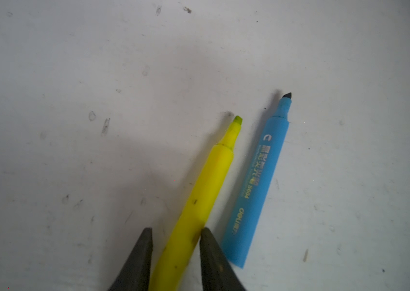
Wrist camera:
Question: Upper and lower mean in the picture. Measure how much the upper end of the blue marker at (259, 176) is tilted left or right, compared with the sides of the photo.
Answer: 19° right

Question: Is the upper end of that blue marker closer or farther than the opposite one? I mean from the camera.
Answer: Farther

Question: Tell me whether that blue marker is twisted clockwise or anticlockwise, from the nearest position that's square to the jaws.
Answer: Clockwise

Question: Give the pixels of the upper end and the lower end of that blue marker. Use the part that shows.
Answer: (288, 92) and (229, 261)

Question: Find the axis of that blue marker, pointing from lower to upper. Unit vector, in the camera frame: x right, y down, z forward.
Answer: x=0.41, y=-0.87, z=0.29

